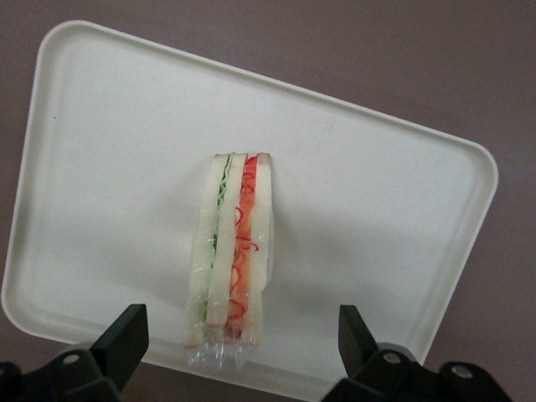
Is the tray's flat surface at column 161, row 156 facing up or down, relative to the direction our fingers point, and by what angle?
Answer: down by 1 degree
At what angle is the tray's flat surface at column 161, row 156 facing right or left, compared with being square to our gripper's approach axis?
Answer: right by 1 degree
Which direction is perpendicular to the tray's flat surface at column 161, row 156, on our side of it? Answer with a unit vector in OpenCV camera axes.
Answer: x=0.01, y=0.16, z=-0.99
